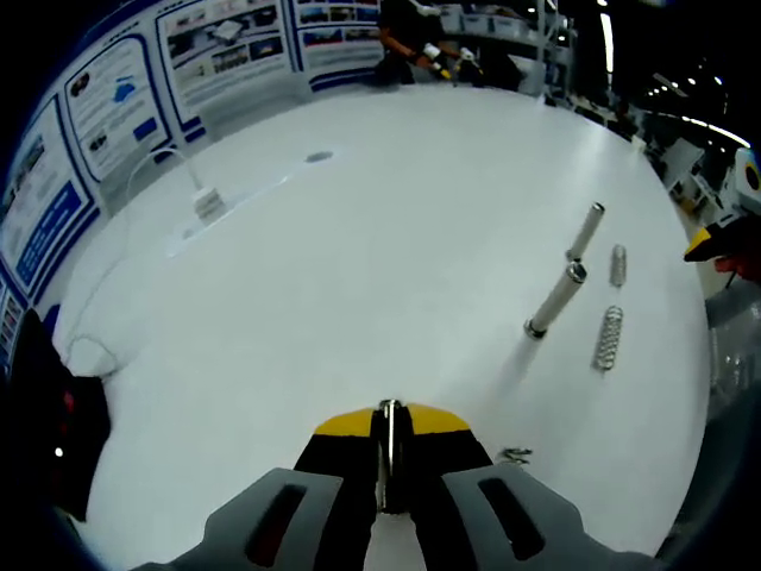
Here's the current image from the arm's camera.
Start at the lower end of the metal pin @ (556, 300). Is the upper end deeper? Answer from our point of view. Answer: no
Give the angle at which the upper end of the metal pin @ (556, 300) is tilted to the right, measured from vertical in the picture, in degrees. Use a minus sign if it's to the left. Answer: 36
